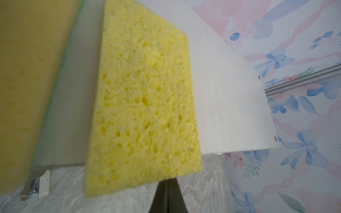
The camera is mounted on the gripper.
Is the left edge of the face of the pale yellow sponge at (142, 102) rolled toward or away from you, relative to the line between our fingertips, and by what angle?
toward by 36°
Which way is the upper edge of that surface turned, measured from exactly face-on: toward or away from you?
away
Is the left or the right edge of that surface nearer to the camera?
left
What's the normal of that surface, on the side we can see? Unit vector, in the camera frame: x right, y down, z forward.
(0.61, -0.28, -0.74)
